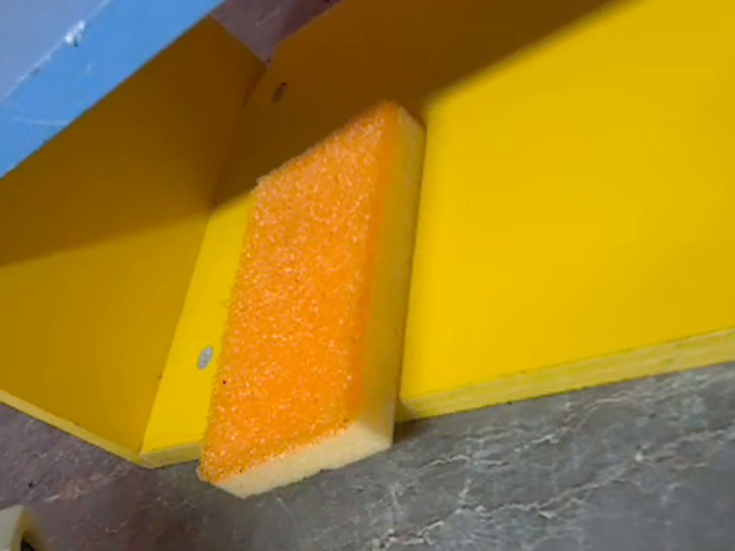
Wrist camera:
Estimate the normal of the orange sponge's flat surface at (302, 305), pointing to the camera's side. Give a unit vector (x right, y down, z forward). (-0.68, -0.48, -0.55)
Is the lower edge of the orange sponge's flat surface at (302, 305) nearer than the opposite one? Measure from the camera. yes
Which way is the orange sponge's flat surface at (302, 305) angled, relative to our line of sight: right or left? left
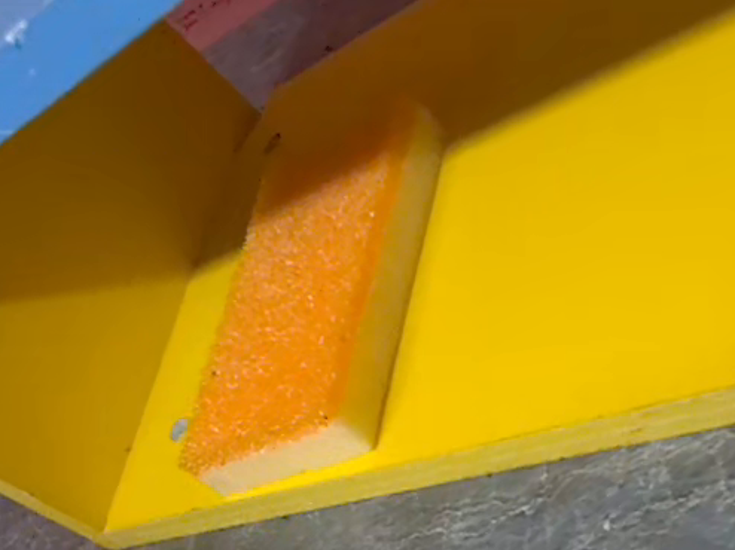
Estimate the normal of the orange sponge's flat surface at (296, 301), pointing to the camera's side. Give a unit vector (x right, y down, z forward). (-0.68, -0.56, -0.48)
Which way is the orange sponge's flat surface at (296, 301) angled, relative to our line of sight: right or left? left
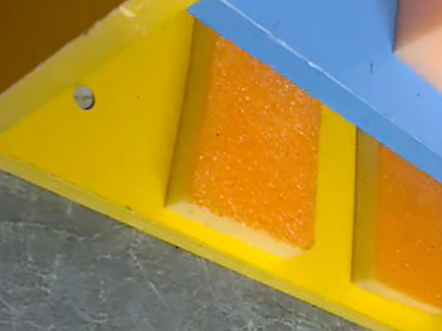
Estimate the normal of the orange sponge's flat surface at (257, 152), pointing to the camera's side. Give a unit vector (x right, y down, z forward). (0.59, -0.27, -0.76)
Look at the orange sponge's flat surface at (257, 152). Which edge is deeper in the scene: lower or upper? upper
